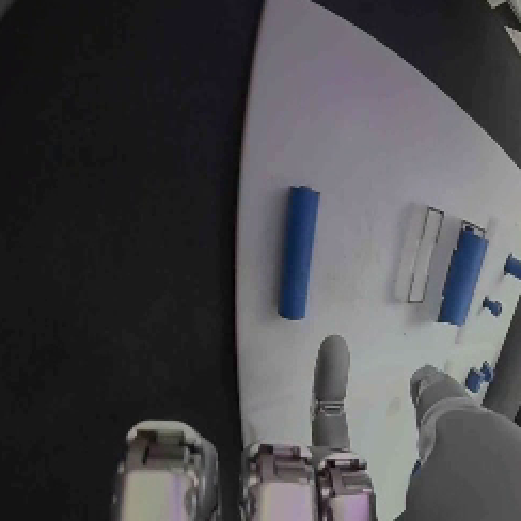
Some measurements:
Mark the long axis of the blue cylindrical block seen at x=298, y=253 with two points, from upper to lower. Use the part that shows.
x=305, y=186 and x=293, y=319
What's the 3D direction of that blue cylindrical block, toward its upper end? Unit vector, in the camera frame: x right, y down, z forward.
x=0.04, y=-0.98, z=-0.20
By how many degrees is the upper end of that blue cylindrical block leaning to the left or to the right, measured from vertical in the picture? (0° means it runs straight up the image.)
To the right by 5°
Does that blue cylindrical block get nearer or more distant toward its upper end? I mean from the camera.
Nearer
